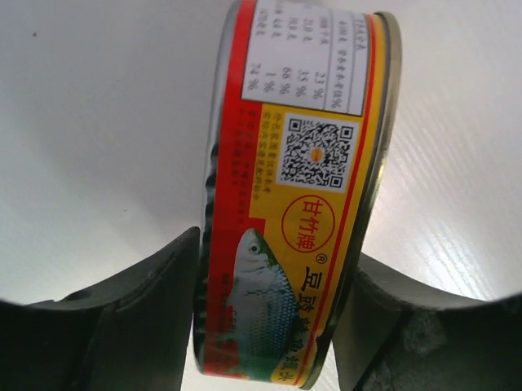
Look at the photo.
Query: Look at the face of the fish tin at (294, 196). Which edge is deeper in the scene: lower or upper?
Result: lower
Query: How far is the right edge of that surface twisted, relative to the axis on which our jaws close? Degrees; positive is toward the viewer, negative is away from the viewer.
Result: -2
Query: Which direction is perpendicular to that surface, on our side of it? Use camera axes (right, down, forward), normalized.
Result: (0.02, 0.33, -0.94)
